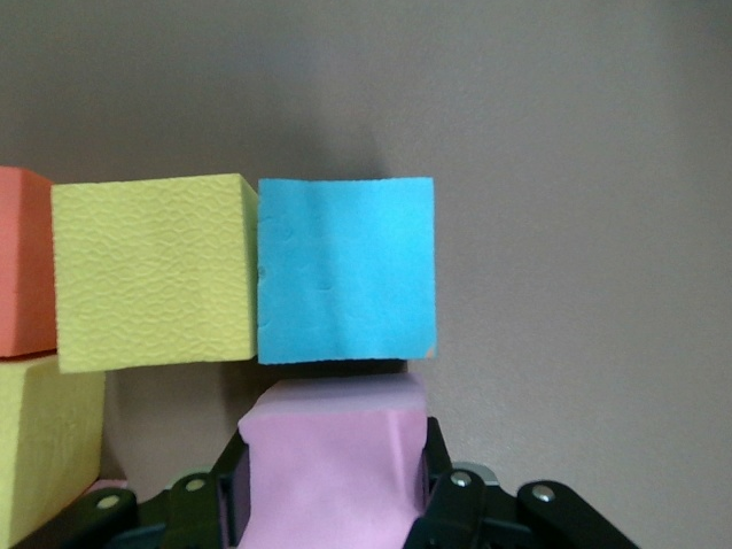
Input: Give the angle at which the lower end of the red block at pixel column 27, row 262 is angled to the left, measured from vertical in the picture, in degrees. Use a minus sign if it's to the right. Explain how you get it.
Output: Ends: lower column 28, row 354; upper column 25, row 168
Result: -1
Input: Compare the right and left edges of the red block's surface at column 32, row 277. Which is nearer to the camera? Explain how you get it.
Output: Normal (right, down, forward): x=1.00, y=-0.04, z=-0.06
Result: Left.
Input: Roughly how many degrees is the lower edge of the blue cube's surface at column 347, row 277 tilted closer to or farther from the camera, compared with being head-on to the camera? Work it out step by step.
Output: Normal (right, down, forward): x=0.03, y=-0.06, z=-1.00
Result: Closer by 3 degrees.
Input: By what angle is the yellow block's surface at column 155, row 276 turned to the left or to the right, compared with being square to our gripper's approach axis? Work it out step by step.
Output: Normal (right, down, forward): x=0.05, y=-0.05, z=-1.00
Fingers: x=0.00, y=-0.11, z=0.99
Result: Right by 3 degrees.
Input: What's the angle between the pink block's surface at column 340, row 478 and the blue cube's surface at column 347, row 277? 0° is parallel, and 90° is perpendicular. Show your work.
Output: Normal (right, down, forward): x=-0.06, y=-0.06, z=-1.00
Other normal: x=0.03, y=-0.06, z=-1.00
Result: 5 degrees.
